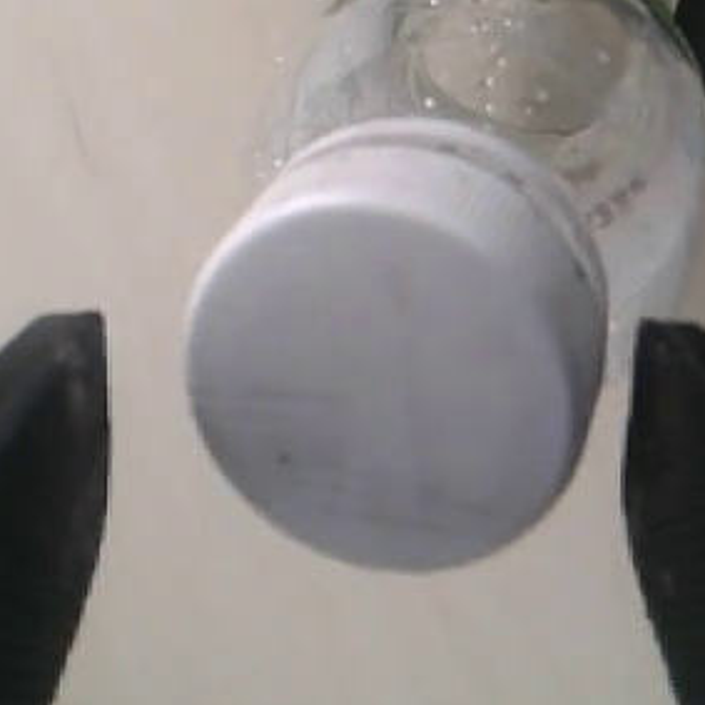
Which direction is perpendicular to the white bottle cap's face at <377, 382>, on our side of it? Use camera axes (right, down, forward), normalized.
x=-0.33, y=0.38, z=-0.87

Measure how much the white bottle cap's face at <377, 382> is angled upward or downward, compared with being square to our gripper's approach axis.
9 degrees up.

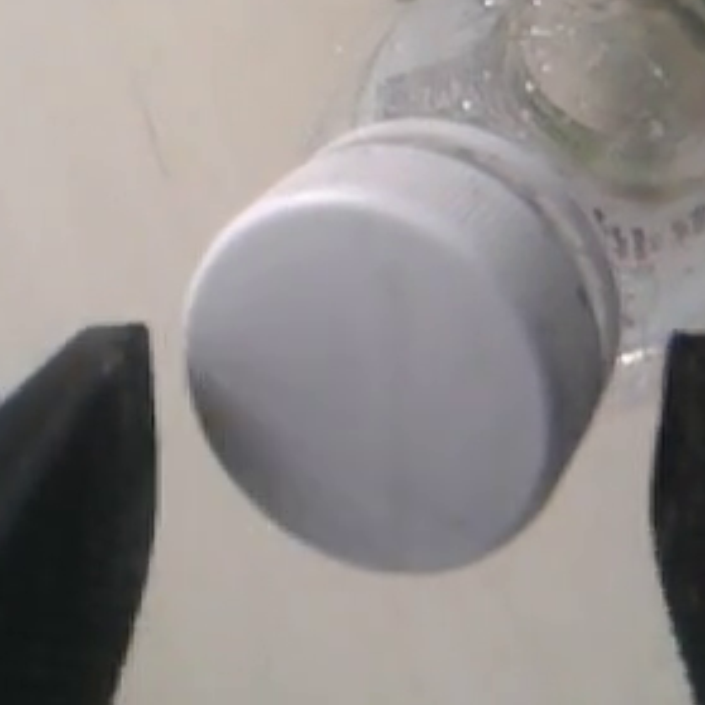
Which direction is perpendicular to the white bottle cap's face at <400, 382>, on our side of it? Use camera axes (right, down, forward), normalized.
x=-0.46, y=0.34, z=-0.82

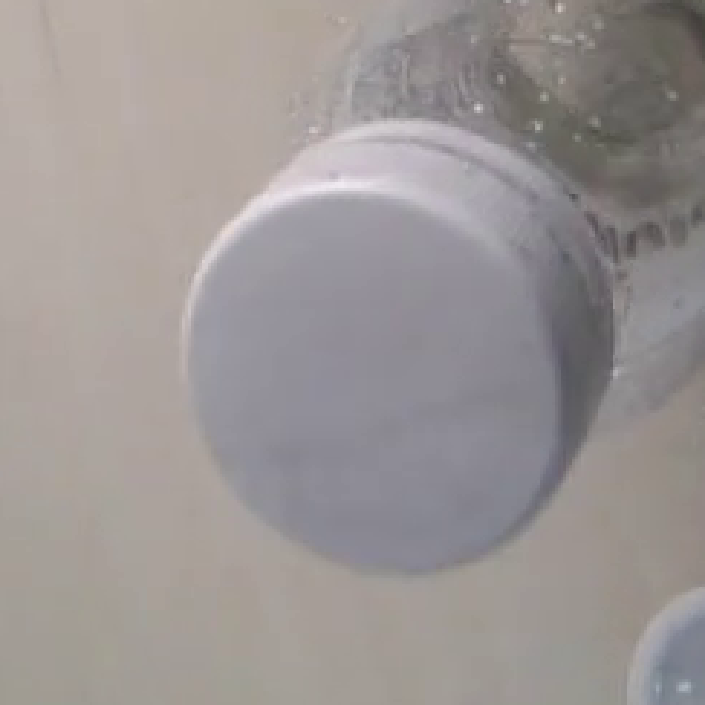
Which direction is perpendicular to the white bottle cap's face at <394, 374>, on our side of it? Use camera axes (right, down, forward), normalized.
x=-0.45, y=0.26, z=-0.85

